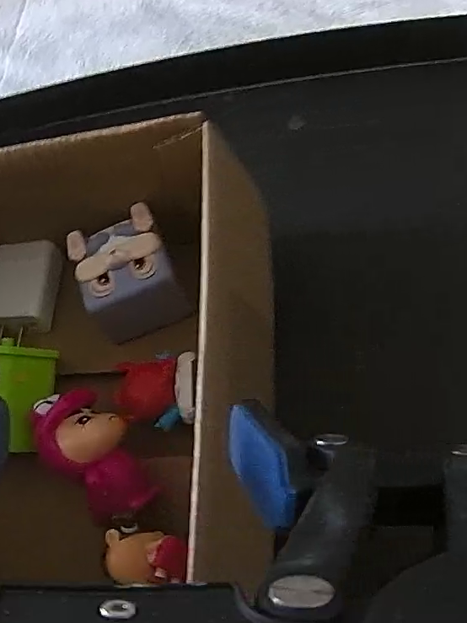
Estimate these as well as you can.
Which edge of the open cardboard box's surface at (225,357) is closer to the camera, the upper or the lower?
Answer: lower
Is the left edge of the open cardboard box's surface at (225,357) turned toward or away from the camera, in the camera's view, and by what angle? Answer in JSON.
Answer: {"direction": "toward", "degrees": 68}
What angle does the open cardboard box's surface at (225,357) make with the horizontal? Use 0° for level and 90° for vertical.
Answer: 83°
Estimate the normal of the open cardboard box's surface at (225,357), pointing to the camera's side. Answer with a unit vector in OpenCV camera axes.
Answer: (0.93, -0.13, -0.35)
